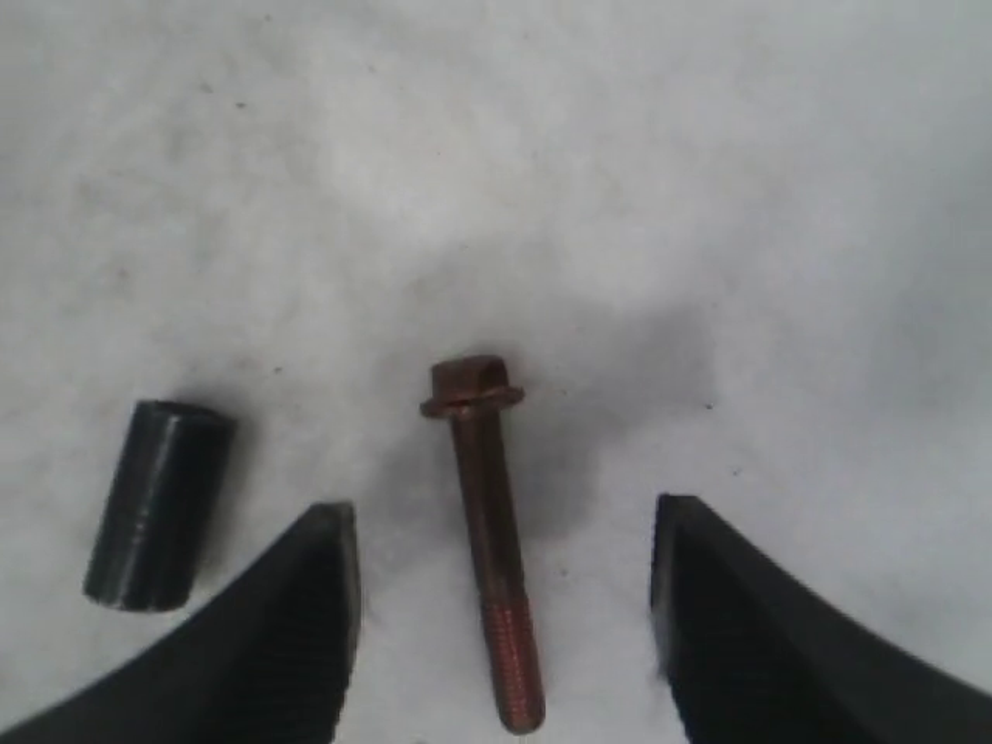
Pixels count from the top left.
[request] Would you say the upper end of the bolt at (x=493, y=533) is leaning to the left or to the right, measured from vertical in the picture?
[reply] To the left.
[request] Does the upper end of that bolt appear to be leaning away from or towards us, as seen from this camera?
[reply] Towards us.
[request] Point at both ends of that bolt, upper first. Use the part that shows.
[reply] (x=464, y=356) and (x=525, y=734)
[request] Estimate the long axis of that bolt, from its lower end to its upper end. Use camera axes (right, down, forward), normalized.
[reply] x=-0.16, y=-0.98, z=-0.14
